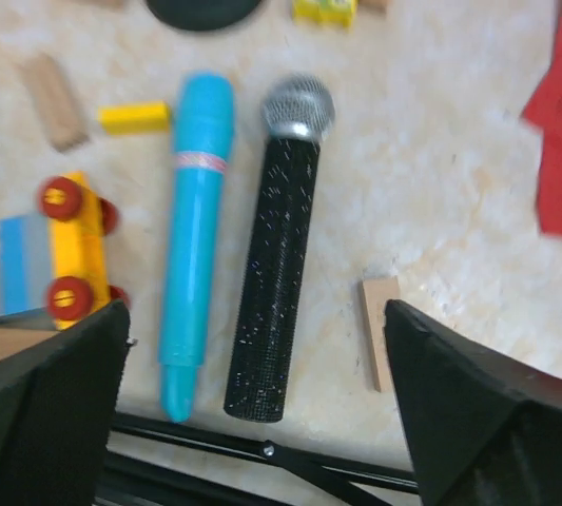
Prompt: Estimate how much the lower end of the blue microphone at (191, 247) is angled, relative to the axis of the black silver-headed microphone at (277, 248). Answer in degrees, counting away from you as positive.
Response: 1

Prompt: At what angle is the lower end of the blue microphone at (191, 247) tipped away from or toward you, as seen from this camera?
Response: Toward me by 7°

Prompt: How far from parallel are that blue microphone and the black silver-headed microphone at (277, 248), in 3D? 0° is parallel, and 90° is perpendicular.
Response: 5°

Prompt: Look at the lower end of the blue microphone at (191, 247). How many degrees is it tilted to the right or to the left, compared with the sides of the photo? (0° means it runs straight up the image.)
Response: To the left by 5°

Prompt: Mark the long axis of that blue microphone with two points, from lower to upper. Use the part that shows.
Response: (176, 422) and (207, 72)

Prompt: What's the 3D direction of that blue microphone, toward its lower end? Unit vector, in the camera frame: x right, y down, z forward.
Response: [-0.07, 0.99, -0.10]

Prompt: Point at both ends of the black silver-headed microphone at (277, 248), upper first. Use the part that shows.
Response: (302, 75) and (252, 420)

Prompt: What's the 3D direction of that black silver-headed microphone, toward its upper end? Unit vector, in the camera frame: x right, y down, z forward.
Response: [0.14, -0.98, 0.14]

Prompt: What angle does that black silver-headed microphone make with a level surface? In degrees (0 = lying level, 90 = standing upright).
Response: 3°

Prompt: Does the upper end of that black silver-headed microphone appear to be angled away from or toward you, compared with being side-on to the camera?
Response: Away from me

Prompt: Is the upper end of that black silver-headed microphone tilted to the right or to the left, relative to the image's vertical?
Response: To the right

